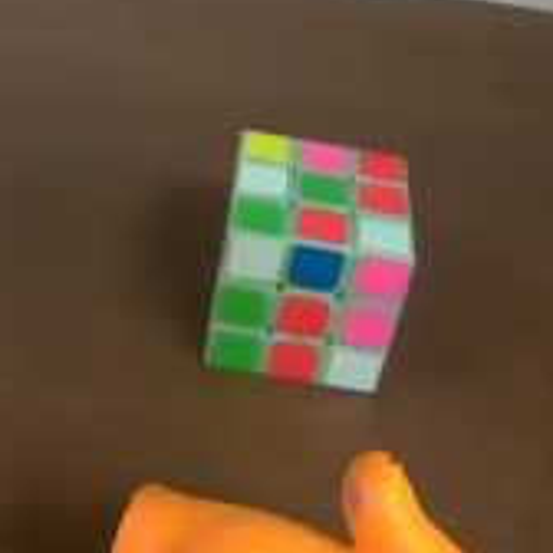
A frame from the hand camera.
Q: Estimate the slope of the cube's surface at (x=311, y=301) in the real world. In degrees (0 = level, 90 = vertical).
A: 88°
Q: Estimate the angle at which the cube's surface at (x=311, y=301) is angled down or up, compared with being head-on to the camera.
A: down by 43°
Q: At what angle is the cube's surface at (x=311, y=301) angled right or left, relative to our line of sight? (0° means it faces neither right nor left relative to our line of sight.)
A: left by 3°
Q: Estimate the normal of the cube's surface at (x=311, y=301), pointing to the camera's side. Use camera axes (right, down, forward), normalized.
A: [-0.06, 0.66, -0.75]
